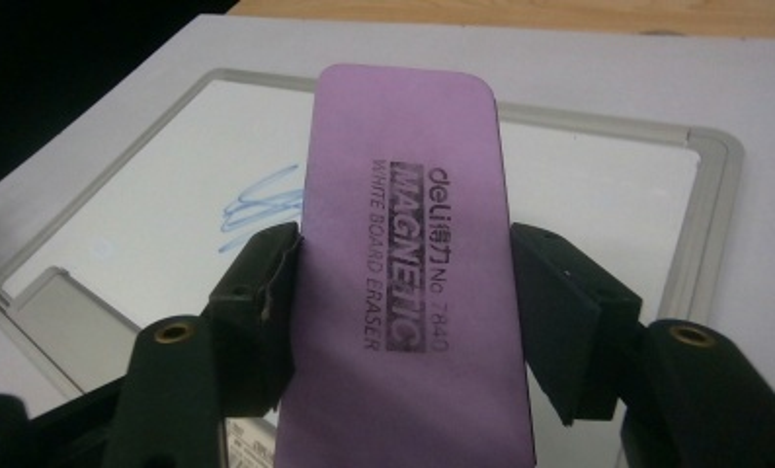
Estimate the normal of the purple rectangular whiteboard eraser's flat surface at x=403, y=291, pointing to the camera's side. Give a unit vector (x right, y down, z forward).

(0.07, -0.38, -0.92)

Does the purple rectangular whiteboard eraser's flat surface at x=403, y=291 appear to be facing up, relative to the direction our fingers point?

yes

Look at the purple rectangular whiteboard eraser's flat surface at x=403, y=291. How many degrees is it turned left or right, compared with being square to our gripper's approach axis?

0 degrees

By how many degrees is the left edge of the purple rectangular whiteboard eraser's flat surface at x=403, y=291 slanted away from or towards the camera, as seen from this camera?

towards the camera by 6 degrees

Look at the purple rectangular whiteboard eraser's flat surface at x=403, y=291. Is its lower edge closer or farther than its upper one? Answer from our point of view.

closer

